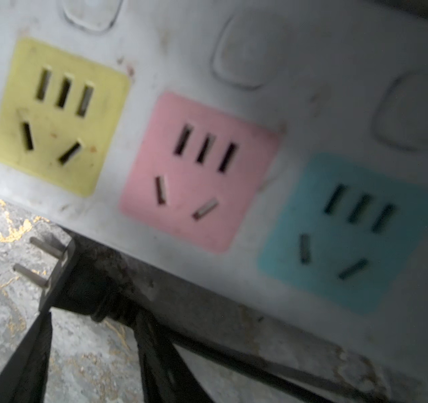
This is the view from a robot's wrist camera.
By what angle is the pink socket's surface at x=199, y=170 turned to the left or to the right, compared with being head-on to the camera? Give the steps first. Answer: Normal (right, down, forward): (0.34, 0.20, -0.92)
Result: to the right by 17 degrees
